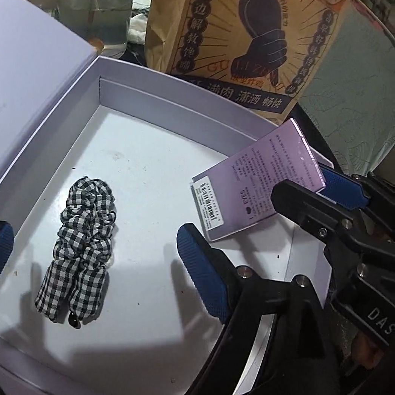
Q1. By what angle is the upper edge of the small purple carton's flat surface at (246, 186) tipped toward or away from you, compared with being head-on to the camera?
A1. away by 5 degrees

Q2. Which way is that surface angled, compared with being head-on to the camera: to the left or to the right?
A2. left

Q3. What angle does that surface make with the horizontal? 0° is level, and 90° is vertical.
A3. 62 degrees

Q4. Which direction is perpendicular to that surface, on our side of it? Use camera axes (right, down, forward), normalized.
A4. [-0.63, -0.06, -0.77]

